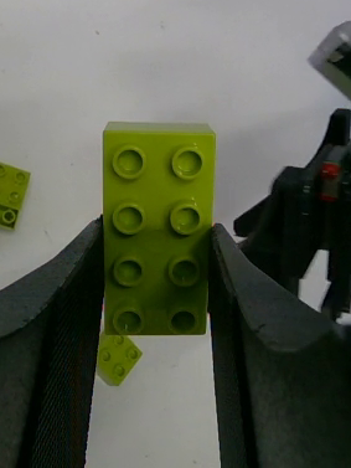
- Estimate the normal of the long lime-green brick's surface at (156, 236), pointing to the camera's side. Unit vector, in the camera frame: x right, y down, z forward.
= (0.04, 0.30, -0.95)
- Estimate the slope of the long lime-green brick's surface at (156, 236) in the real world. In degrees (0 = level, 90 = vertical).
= 42°.
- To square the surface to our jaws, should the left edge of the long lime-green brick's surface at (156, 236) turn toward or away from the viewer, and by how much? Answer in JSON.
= {"turn": "away", "degrees": 3}
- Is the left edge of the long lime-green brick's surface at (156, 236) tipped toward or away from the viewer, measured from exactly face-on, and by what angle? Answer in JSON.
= {"direction": "none", "degrees": 0}
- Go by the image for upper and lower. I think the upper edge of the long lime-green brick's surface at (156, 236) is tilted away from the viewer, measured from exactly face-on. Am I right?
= No.
